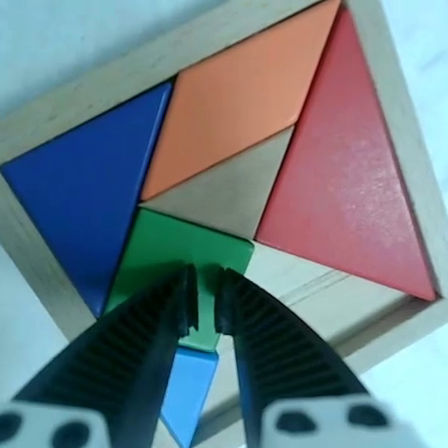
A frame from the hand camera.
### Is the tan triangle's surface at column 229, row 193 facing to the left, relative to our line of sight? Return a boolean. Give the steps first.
Normal (right, down, forward): x=0.24, y=0.20, z=-0.95
Result: False

